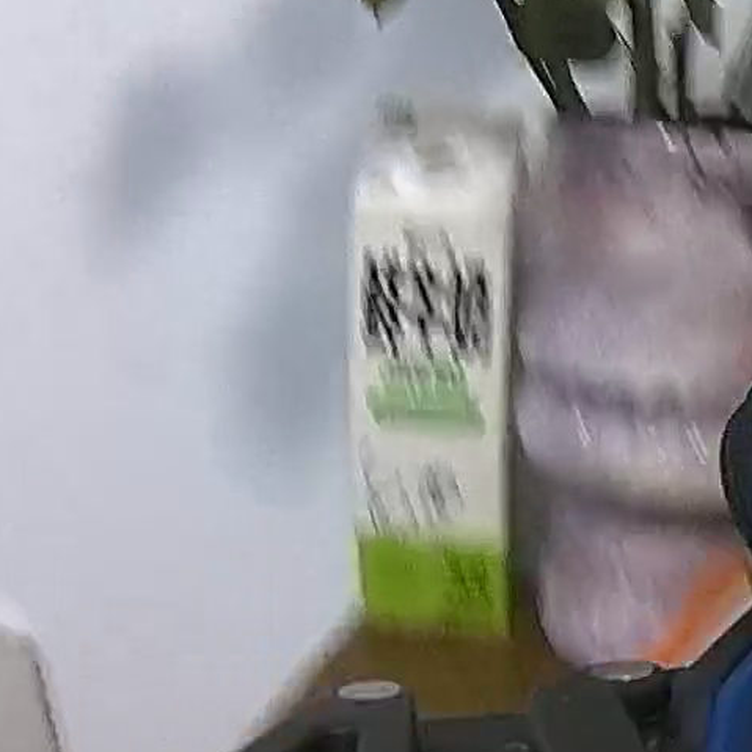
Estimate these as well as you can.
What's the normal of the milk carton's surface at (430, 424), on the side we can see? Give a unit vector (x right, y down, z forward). [-0.26, 0.28, -0.92]
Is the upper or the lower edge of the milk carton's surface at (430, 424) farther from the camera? Lower.
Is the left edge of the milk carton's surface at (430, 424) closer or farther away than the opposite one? Farther away.
